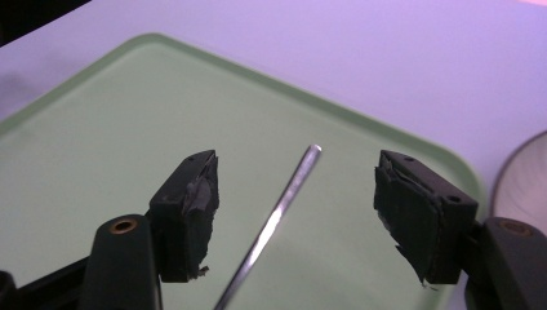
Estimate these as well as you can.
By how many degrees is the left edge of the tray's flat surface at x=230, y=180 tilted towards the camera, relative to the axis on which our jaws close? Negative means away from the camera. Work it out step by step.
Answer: Normal (right, down, forward): x=-0.14, y=-0.57, z=-0.81
Line between the fingertips: x=1.00, y=0.01, z=0.01
Result: -9
